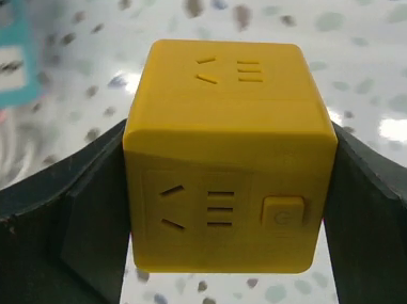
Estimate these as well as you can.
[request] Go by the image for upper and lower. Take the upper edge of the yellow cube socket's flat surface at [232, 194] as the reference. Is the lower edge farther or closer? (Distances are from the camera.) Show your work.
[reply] Normal (right, down, forward): (-0.03, 0.56, -0.83)
Result: Farther.
